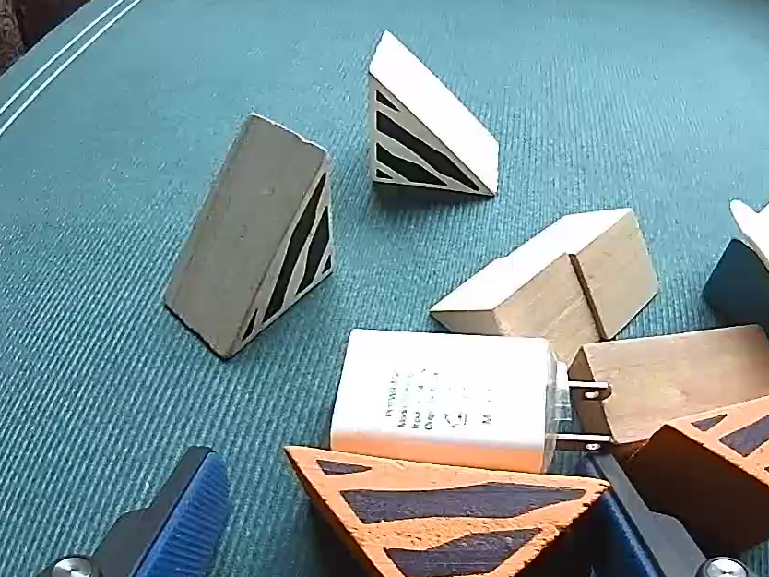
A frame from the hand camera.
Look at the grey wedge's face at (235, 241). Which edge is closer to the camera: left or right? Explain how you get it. Normal (right, down, forward): x=-0.42, y=-0.03, z=-0.91
Result: right
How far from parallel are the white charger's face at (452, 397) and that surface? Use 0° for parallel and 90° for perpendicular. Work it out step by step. Normal (right, down, forward): x=-0.03, y=-0.62, z=-0.78
Other normal: x=-0.42, y=-0.03, z=-0.91
Result: 43°
